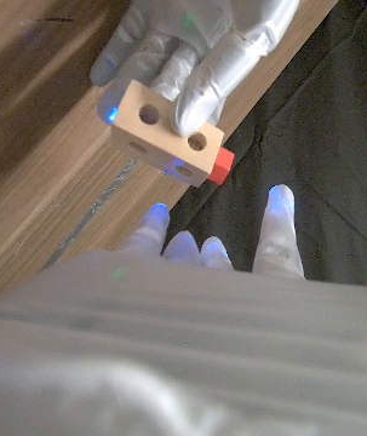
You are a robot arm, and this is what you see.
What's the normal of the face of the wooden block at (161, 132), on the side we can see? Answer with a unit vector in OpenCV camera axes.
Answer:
(0.14, -0.11, -0.98)
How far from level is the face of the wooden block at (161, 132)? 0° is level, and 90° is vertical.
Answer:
74 degrees
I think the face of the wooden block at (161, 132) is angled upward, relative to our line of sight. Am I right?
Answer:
yes
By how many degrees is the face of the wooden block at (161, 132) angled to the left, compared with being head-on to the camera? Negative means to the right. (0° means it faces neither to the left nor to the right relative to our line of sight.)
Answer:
-5
